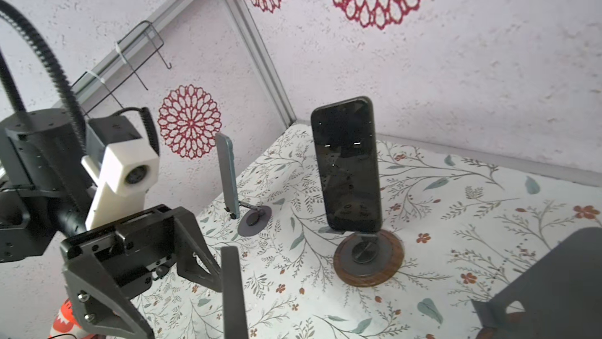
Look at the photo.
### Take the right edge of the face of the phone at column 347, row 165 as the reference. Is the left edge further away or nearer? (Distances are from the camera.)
Further away.

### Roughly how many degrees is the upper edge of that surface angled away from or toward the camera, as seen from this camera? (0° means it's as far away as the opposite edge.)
Toward by 19°.

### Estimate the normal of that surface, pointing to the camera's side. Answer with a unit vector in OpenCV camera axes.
[-0.53, 0.31, -0.79]

